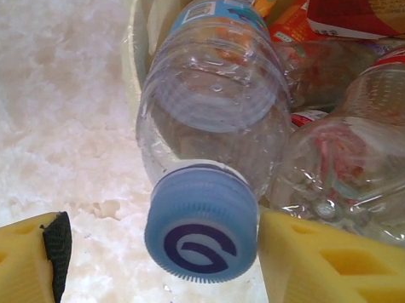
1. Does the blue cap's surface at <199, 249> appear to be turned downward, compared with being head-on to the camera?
Yes
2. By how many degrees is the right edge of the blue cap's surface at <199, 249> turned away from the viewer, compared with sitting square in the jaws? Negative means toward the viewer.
-11
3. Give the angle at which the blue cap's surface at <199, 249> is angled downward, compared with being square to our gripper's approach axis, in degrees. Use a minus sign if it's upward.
2
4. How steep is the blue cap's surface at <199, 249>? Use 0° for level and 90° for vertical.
45 deg
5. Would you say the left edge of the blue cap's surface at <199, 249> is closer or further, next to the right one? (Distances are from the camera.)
Further
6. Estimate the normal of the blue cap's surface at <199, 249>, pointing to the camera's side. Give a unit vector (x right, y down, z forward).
(-0.08, 0.58, -0.81)
